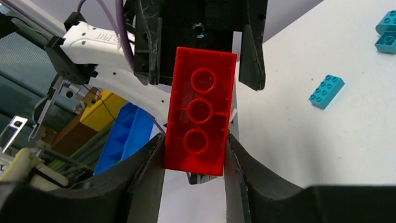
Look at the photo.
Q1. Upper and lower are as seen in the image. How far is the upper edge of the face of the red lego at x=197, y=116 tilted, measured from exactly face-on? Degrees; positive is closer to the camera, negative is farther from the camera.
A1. 1

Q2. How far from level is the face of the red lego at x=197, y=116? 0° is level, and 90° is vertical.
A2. 60°

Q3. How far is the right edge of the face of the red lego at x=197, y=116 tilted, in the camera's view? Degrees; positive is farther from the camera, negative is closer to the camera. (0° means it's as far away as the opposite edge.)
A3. -2

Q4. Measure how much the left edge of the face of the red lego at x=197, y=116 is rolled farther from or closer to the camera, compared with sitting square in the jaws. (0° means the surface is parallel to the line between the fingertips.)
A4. 0°

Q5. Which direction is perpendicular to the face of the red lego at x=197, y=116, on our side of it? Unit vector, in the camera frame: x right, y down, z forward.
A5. (-0.03, -0.01, -1.00)

